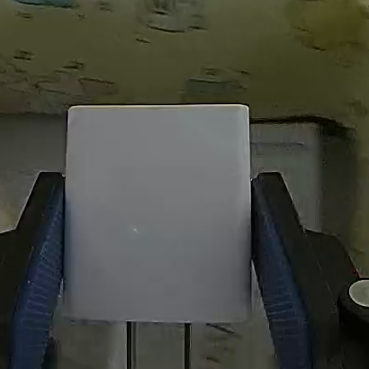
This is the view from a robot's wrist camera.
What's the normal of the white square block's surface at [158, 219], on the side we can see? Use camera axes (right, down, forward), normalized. x=-0.07, y=-0.03, z=-1.00
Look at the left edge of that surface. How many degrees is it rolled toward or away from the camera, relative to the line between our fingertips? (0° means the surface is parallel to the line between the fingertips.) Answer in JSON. {"direction": "away", "degrees": 7}
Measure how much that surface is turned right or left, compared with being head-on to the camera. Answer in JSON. {"direction": "left", "degrees": 7}
